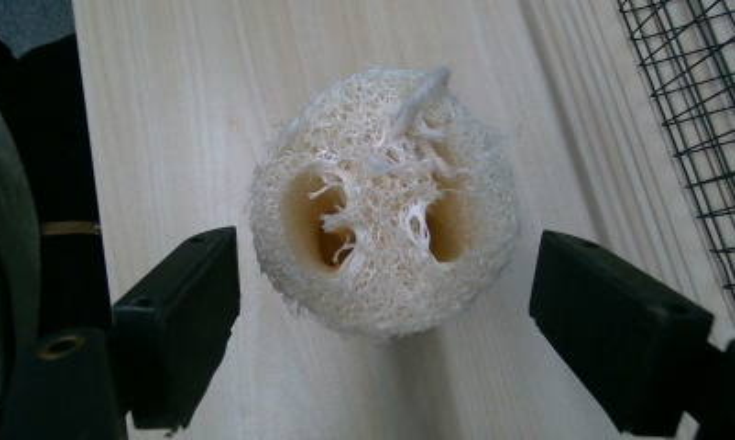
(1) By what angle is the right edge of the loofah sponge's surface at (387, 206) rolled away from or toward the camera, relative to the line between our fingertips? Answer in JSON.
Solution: {"direction": "toward", "degrees": 6}
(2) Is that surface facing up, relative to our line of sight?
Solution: Yes
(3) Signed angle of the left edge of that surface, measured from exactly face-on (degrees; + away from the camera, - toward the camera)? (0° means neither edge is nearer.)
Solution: 0
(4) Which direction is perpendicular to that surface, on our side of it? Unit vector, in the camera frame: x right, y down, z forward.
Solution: [-0.05, -0.15, -0.99]
